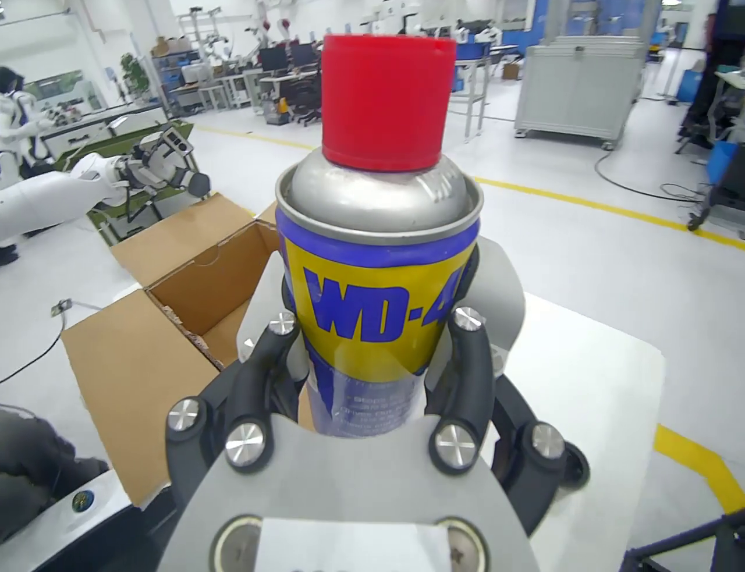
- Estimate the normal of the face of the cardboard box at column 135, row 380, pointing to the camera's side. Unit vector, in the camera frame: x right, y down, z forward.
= x=-0.01, y=-0.75, z=-0.66
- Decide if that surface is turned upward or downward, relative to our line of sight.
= upward
